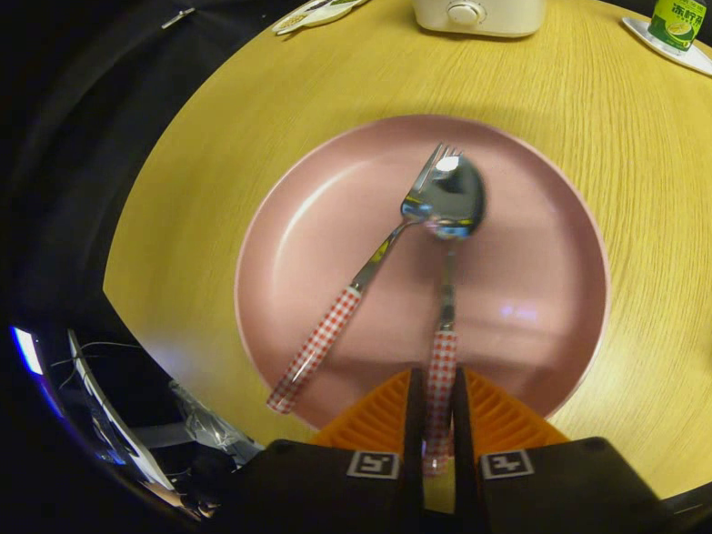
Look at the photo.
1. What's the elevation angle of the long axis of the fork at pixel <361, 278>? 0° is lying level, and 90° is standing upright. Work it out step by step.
Ends: upper <455, 147>; lower <281, 414>
Axis, lower to upper (right, down, forward): x=0.51, y=-0.86, z=0.03
Up: x=-0.39, y=-0.18, z=-0.90
Result: 4°
